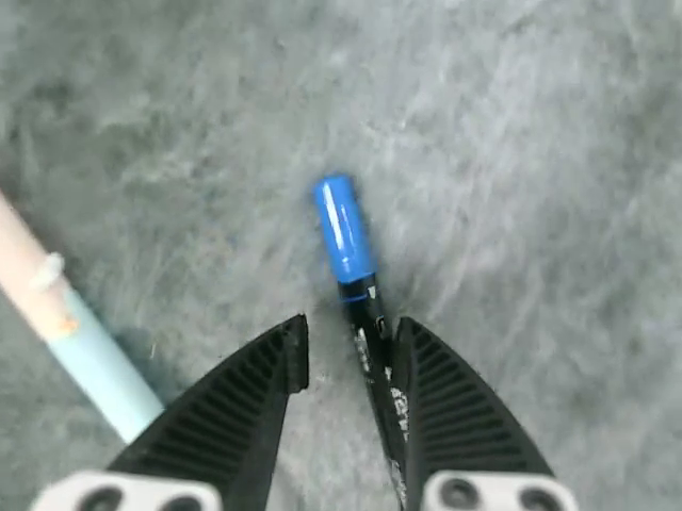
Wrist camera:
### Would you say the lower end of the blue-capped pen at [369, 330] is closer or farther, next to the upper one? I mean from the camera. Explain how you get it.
Ends: lower [410, 505]; upper [333, 175]
Axis, upper to lower (right, down, forward): (0.23, 0.96, 0.14)
Result: farther

